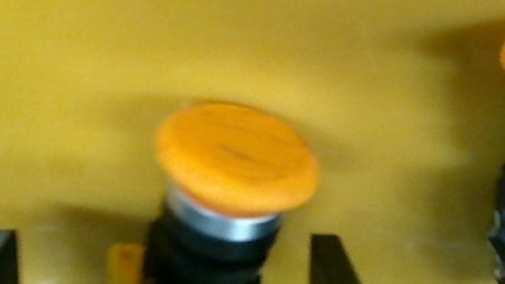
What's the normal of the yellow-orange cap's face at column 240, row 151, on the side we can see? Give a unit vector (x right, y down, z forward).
x=0.20, y=-0.68, z=-0.71

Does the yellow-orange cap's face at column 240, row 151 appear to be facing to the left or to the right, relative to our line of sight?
To the right

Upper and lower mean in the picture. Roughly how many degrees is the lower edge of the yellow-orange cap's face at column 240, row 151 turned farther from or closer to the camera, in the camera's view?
Closer to the camera by 43°

